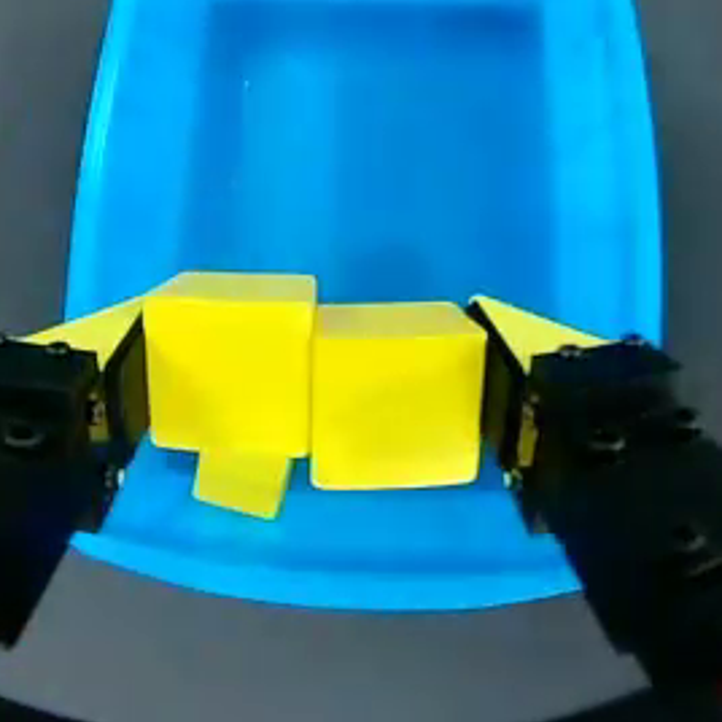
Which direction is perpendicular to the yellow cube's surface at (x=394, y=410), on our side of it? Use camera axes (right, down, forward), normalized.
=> x=0.01, y=0.30, z=-0.95
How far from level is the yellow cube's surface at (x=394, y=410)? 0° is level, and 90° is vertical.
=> 10 degrees.
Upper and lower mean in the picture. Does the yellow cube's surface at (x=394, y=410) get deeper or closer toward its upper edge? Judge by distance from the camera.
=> Closer.
